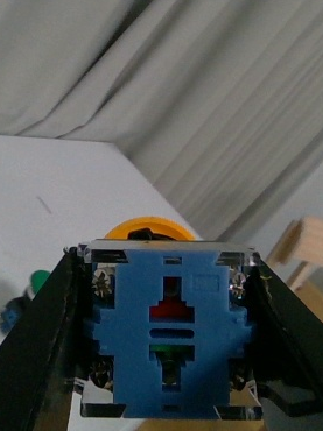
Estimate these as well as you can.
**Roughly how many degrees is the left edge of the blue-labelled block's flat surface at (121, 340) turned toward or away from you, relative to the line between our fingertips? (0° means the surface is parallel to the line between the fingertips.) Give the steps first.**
Normal (right, down, forward): (0.11, 0.03, -0.99)
Line between the fingertips: (0.99, 0.02, 0.12)
Result: 1 degree away from me

